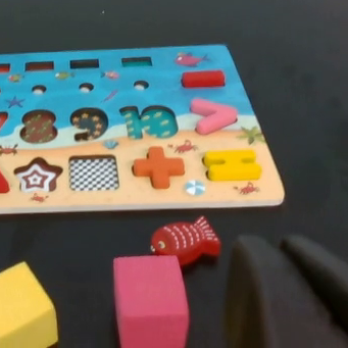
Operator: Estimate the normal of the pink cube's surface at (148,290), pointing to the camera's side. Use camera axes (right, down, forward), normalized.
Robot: x=0.08, y=-0.67, z=-0.73
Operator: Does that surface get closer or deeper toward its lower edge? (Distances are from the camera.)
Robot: closer
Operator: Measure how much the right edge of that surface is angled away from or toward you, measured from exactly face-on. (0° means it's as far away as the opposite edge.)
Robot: 4° away
